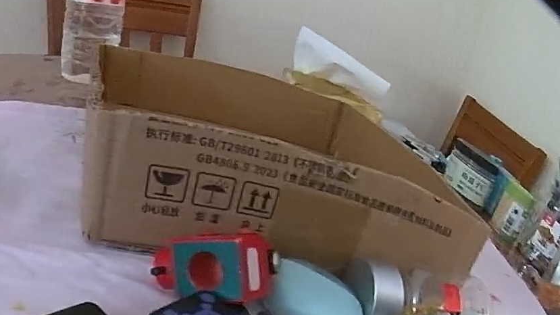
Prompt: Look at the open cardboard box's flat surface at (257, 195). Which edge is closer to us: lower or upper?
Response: the upper edge

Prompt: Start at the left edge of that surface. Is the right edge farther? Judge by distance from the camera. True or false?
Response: true

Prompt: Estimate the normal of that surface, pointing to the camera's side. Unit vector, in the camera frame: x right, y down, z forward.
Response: x=0.30, y=0.37, z=-0.88

